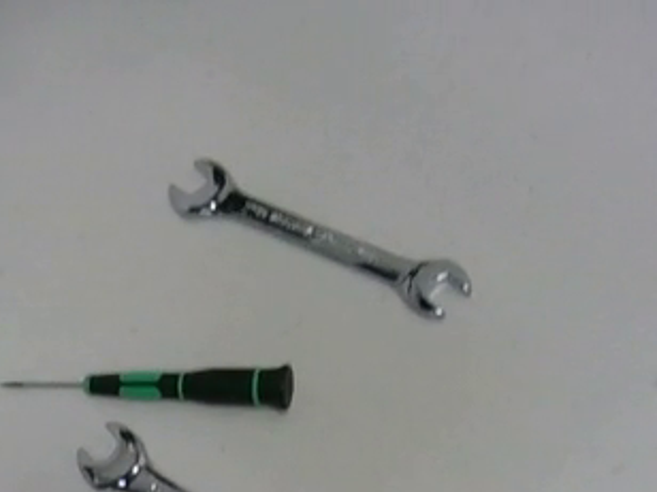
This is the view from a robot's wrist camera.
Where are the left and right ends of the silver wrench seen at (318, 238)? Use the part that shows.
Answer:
(173, 174) and (465, 303)
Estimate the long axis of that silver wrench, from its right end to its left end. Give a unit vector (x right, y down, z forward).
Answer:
(-0.85, -0.39, 0.35)
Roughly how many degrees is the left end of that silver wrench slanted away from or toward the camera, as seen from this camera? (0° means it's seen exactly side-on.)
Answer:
22° away.
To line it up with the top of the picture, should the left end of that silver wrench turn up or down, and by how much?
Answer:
Turn it 24° down.
